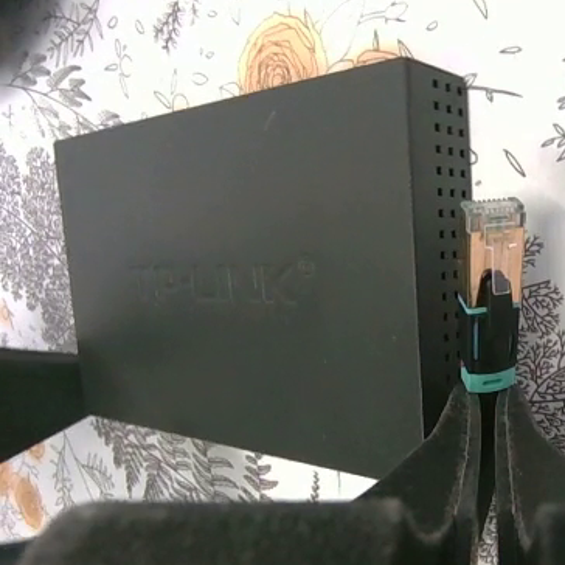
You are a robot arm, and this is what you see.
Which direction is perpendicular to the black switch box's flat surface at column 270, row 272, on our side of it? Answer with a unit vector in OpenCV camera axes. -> x=-0.76, y=0.09, z=-0.64
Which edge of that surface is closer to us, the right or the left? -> Right
